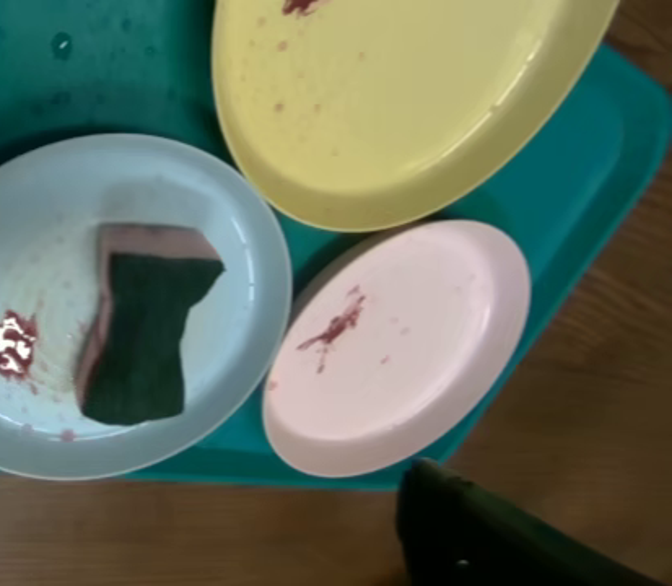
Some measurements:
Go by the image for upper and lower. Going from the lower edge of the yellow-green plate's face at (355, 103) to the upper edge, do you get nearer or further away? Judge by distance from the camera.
nearer
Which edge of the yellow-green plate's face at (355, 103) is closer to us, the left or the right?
left
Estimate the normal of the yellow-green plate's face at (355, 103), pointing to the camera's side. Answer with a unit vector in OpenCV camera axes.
x=0.49, y=0.55, z=-0.67
